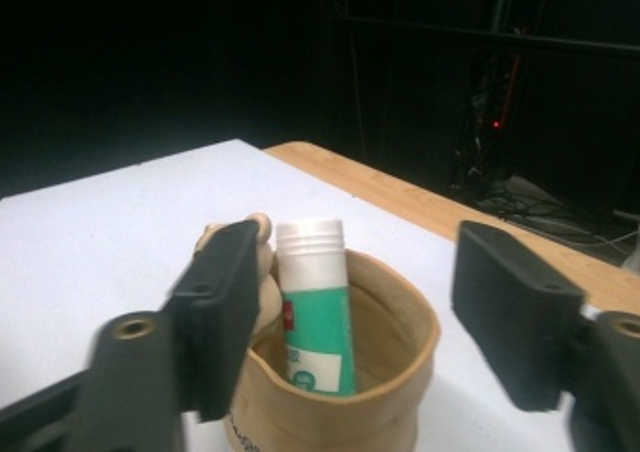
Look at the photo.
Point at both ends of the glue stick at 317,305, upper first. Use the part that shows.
311,219 and 322,397
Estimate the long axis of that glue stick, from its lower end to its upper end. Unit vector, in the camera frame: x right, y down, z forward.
(-0.06, -0.99, 0.13)
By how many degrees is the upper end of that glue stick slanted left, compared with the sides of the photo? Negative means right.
4
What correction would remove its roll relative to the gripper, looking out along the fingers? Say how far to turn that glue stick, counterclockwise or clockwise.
Turn it 4° clockwise.
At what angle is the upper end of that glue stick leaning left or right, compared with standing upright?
7° left.
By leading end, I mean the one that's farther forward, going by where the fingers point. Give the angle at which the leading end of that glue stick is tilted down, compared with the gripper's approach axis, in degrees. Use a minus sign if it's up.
-64
